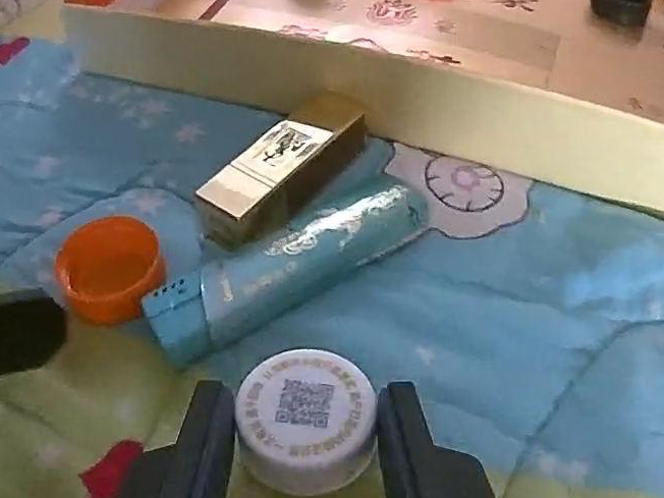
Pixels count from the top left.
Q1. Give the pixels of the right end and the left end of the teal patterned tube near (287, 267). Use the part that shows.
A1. (420, 192) and (153, 341)

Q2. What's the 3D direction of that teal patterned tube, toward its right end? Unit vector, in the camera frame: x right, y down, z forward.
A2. (0.81, -0.46, 0.36)

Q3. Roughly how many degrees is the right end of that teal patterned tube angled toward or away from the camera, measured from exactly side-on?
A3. 18 degrees away from the camera

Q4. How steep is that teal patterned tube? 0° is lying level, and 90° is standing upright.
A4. 1 degree

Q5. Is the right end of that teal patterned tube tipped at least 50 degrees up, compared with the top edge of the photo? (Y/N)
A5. N

